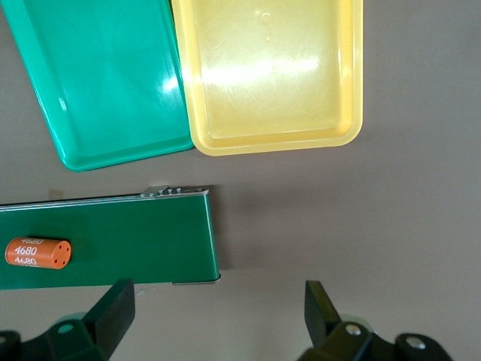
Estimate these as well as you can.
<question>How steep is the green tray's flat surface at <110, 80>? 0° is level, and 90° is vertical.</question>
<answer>0°</answer>
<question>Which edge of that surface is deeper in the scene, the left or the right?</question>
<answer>the left edge</answer>
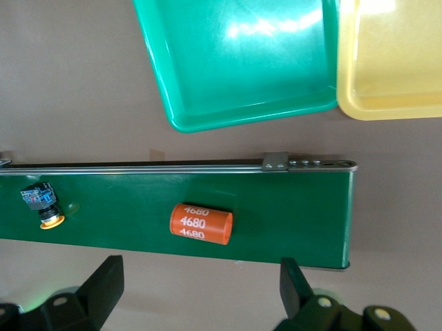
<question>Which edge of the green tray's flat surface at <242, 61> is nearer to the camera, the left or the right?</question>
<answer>the right edge</answer>
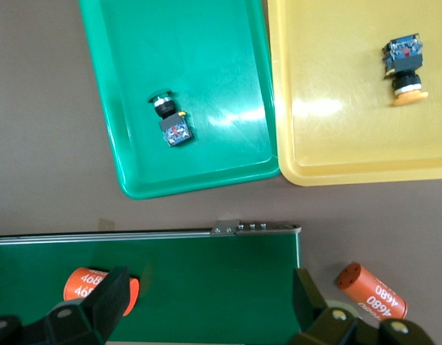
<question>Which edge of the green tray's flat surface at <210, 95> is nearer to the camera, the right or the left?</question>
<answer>the right edge</answer>
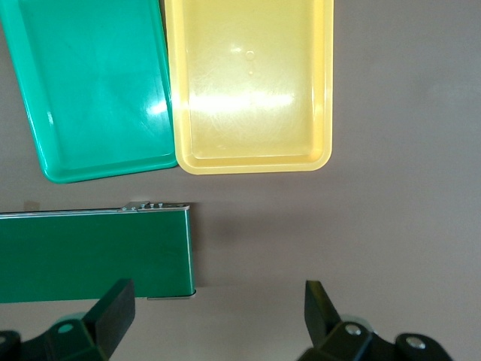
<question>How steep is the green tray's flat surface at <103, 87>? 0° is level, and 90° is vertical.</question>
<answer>0°</answer>
